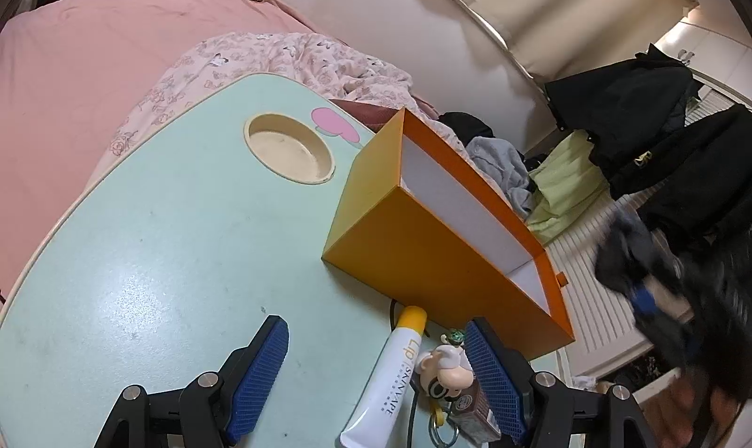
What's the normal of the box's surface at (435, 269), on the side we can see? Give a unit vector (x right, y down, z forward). (-0.12, 0.61, -0.78)
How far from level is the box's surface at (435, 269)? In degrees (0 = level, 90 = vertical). 88 degrees
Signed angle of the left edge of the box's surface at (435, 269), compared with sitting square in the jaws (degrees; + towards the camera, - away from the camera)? -7
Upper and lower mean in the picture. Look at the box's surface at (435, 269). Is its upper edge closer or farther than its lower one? closer
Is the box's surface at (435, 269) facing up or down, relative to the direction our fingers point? down
